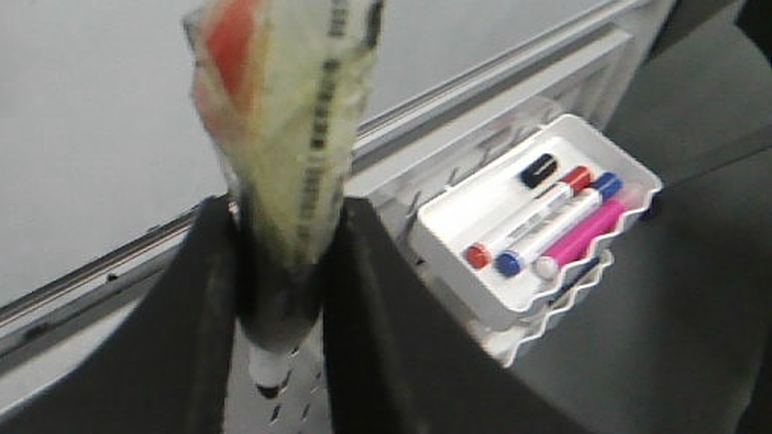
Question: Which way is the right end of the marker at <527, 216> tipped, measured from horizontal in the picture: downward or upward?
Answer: upward

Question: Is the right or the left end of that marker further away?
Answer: the right end

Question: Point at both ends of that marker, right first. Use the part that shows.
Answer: <589, 171> and <467, 261>

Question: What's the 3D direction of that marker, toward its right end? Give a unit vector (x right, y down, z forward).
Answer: [0.67, -0.41, 0.62]

